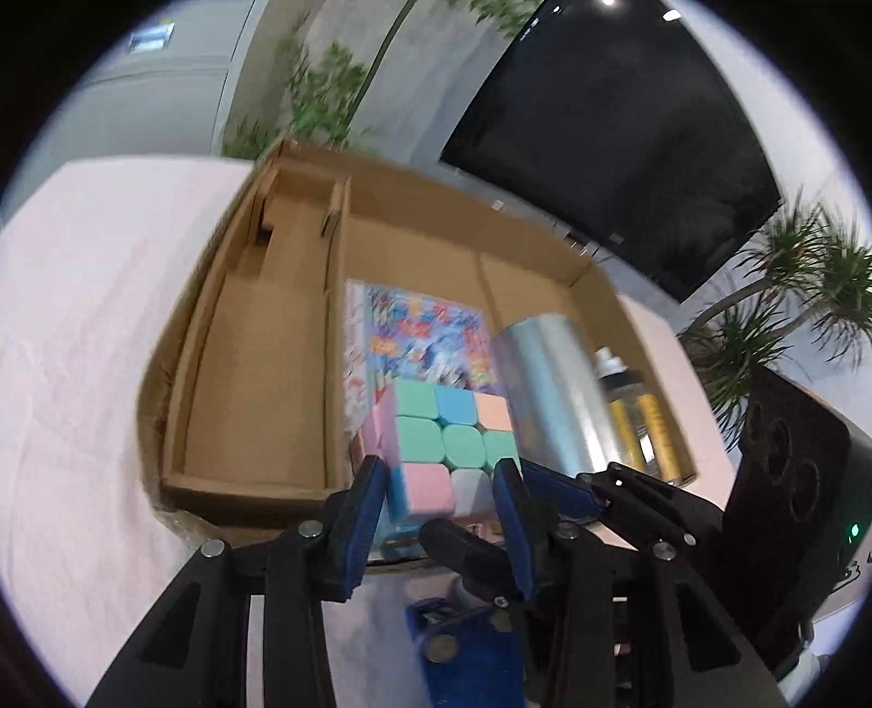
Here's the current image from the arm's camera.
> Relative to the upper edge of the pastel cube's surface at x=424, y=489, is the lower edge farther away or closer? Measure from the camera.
Closer
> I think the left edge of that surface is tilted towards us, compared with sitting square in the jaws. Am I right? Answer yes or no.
Yes
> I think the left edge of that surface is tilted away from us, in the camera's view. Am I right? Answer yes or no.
No
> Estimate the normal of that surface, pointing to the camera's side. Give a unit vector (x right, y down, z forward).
x=0.35, y=-0.59, z=-0.73
